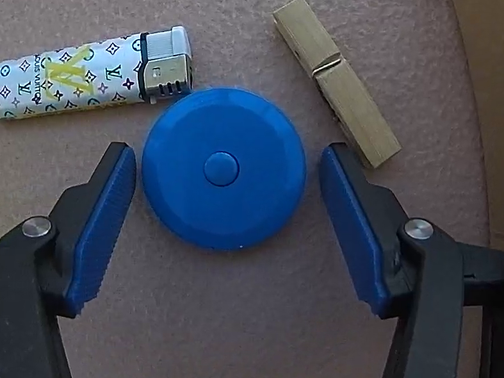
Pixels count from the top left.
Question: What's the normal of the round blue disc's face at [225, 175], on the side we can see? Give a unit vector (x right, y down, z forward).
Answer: (0.00, 0.11, -0.99)

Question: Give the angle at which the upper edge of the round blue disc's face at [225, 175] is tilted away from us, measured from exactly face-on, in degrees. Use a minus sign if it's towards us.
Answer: -4

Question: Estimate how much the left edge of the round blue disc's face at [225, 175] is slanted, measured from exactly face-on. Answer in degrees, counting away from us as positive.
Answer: 4

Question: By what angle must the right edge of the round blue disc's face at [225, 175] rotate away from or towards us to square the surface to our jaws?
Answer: Turn it 4 deg away from us.

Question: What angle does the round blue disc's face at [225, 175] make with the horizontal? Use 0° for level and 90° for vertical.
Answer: 4 deg.

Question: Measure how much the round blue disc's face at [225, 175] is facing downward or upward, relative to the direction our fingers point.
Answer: 29 deg up.

